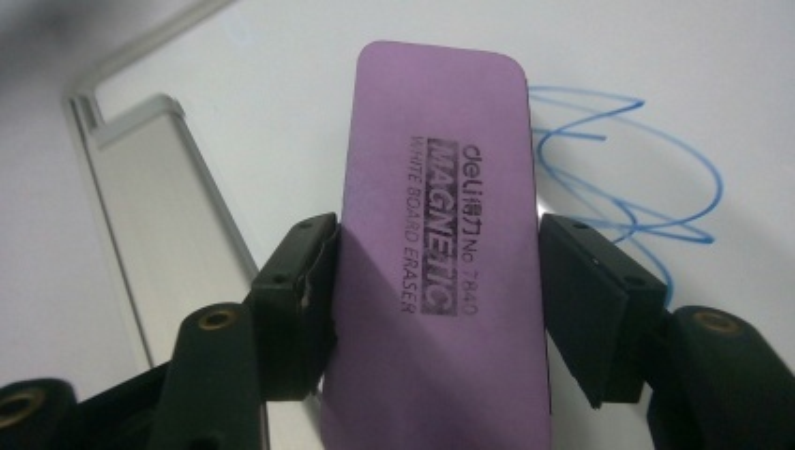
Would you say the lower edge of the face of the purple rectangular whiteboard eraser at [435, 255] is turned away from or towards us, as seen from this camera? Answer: towards
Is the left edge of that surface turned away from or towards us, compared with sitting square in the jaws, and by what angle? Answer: towards by 1 deg
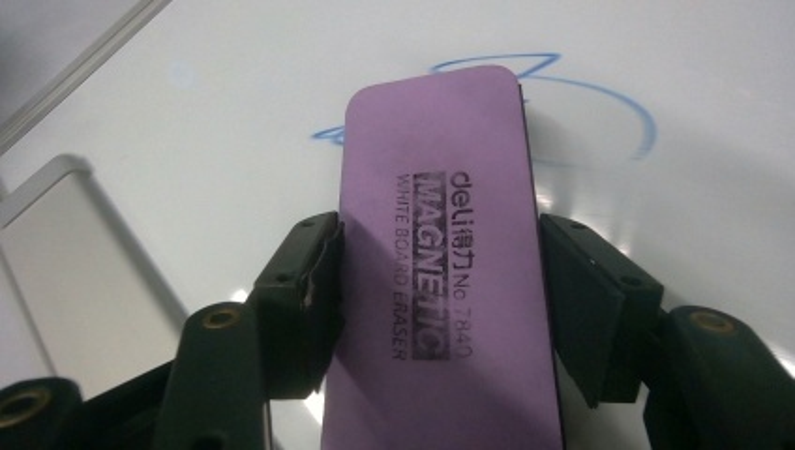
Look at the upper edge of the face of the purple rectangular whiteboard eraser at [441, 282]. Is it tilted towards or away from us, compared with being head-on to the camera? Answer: away
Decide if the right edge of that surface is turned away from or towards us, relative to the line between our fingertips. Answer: towards
